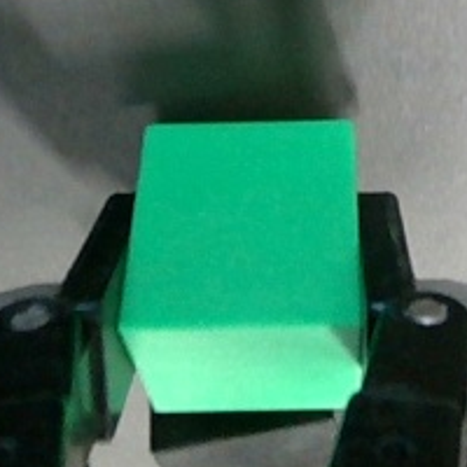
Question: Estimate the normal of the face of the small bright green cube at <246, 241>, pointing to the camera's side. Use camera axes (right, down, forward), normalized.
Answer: x=-0.05, y=-0.49, z=-0.87

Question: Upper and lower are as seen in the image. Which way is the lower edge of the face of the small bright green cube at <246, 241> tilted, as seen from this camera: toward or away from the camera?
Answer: Toward the camera.

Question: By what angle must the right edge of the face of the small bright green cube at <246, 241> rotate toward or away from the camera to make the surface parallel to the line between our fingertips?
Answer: Turn it 2° toward the camera.

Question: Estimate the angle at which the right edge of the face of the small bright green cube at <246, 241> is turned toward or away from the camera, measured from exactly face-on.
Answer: 2° toward the camera.

